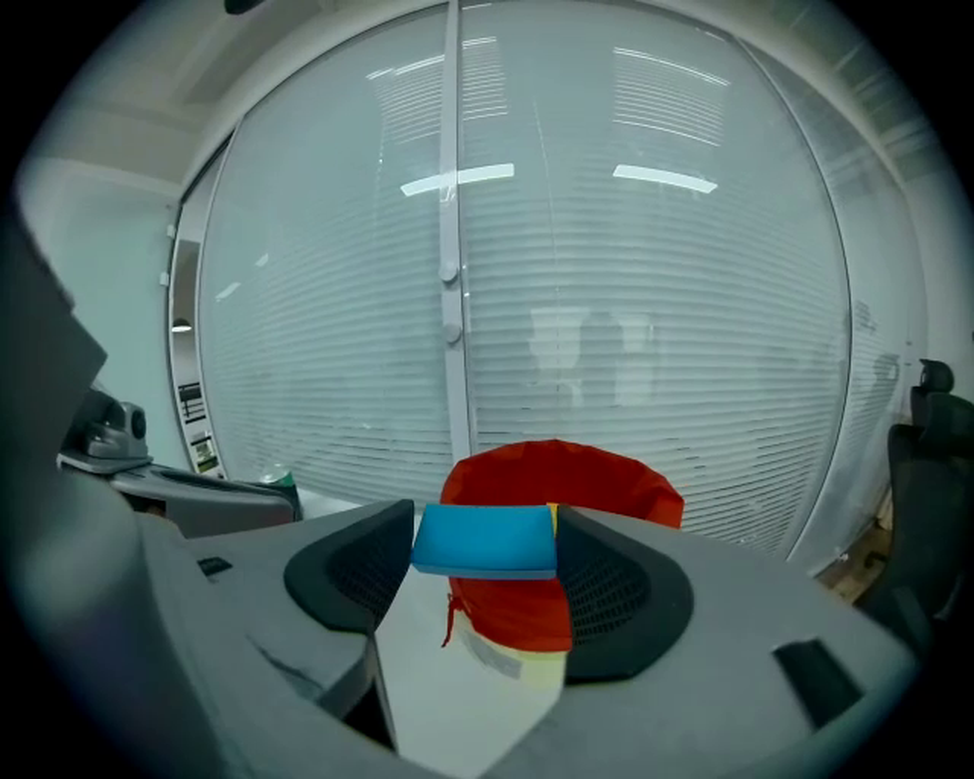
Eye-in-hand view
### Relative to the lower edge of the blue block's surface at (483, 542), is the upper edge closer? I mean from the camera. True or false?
False.

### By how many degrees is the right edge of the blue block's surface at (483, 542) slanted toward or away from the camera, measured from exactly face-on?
Toward the camera by 2 deg.

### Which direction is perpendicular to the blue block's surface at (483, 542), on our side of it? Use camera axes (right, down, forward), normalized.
x=-0.03, y=-0.79, z=-0.61

